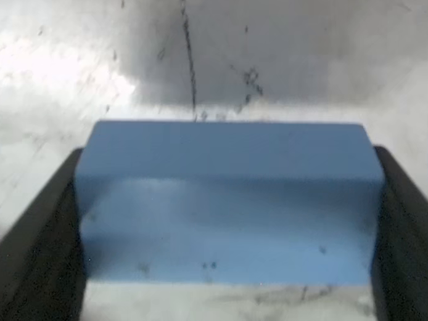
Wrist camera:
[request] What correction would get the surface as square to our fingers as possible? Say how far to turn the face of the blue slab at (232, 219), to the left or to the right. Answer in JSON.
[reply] {"turn": "left", "degrees": 1}
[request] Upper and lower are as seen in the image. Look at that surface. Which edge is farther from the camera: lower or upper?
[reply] The lower edge
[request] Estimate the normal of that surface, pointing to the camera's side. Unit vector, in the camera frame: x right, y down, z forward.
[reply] (-0.02, 0.70, -0.71)
